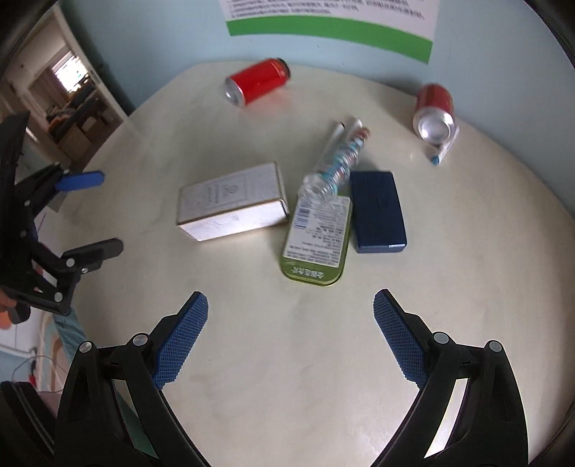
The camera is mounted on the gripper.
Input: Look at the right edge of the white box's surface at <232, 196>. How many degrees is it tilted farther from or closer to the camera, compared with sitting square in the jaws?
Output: 8 deg closer to the camera
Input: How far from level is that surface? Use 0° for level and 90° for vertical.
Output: 2 deg
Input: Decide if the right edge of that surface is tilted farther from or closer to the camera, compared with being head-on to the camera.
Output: closer to the camera
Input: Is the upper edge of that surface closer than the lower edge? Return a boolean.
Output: false
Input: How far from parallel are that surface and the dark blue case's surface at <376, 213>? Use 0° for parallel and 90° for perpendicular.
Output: 3 deg
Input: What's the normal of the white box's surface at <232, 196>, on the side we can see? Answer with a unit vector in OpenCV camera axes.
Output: [-0.14, -0.43, -0.89]
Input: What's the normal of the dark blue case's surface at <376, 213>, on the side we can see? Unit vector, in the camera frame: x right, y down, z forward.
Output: [-0.18, -0.38, -0.91]
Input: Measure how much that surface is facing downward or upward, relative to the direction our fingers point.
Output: 37 deg upward
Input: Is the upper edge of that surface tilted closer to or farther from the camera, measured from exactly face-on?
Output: farther from the camera
